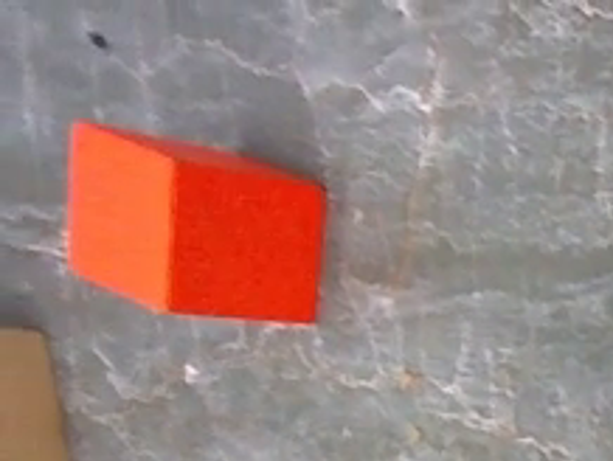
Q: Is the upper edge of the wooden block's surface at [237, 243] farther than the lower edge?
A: No.
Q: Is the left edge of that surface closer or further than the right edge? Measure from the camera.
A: Closer.
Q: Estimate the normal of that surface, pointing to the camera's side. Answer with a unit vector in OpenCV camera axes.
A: x=0.53, y=0.22, z=-0.82
